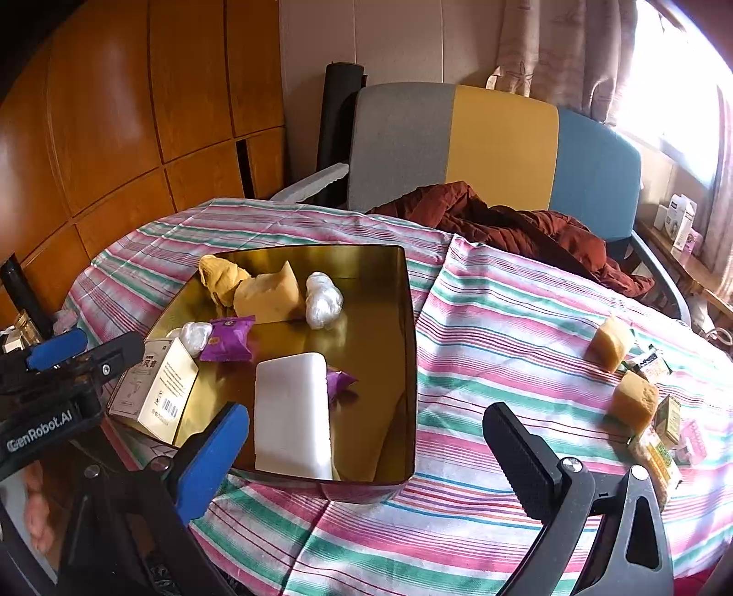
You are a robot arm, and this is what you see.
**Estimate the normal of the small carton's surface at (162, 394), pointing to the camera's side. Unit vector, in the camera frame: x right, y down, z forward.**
[0.99, -0.08, -0.06]

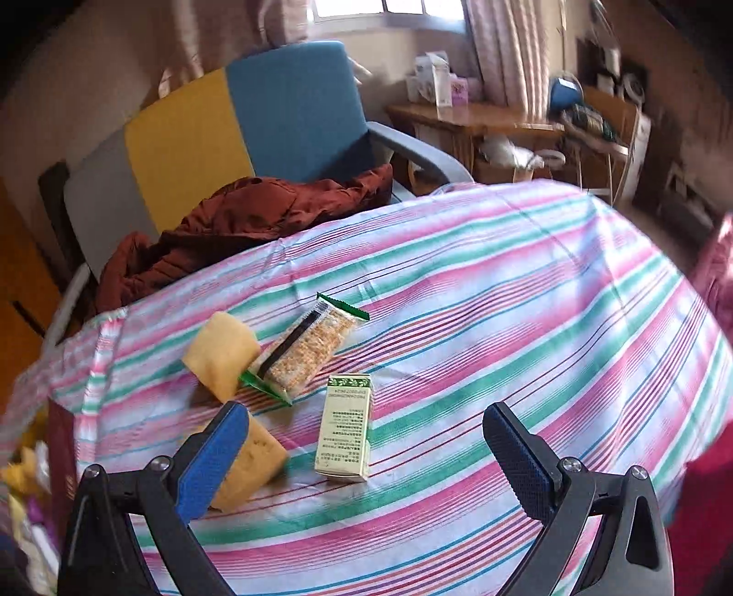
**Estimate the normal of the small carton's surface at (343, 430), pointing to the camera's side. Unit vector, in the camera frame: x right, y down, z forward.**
[-0.12, -0.68, -0.72]

